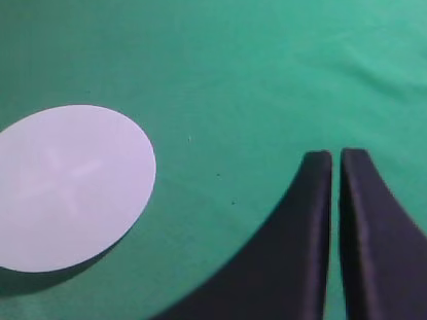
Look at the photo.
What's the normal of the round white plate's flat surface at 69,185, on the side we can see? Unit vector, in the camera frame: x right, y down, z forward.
x=-0.09, y=-0.47, z=-0.88
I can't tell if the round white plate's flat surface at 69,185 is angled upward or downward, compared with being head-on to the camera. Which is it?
up
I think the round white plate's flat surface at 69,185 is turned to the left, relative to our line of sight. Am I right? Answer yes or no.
yes
